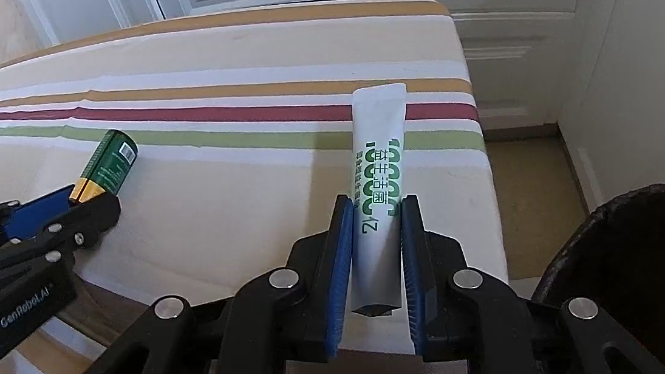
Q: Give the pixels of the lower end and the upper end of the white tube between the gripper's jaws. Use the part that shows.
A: (372, 316) and (381, 82)
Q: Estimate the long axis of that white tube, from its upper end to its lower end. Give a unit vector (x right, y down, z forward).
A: [-0.10, 0.86, -0.51]
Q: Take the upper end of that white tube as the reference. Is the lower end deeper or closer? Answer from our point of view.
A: Closer
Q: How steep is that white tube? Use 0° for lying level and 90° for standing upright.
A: 2°
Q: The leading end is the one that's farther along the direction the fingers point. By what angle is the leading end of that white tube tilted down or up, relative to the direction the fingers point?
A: 33° up
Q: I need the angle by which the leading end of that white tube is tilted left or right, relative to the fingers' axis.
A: 2° right
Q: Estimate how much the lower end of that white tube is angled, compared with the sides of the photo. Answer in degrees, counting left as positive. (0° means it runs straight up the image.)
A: 2
